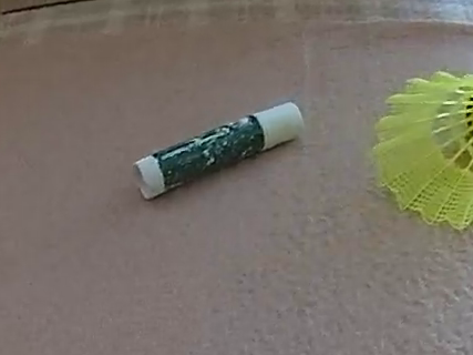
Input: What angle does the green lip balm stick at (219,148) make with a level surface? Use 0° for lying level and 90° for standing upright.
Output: 3 deg
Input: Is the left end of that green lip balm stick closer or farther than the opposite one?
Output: Closer
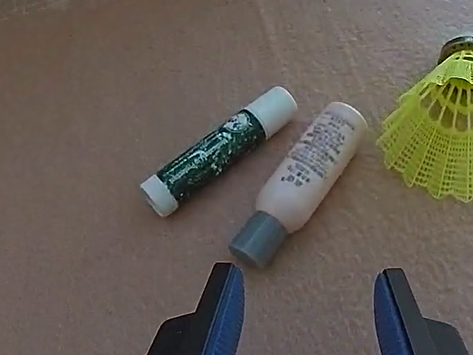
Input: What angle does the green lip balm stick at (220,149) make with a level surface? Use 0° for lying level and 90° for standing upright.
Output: 1 deg
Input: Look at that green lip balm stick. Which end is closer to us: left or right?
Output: Left
